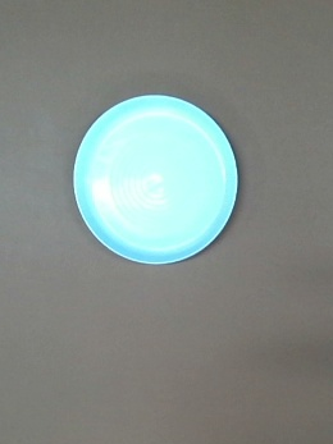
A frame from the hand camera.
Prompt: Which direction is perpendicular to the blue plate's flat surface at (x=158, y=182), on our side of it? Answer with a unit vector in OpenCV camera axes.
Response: x=-0.12, y=0.00, z=-0.99

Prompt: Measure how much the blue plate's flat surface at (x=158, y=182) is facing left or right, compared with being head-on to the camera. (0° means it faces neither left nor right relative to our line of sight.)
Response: 8° left

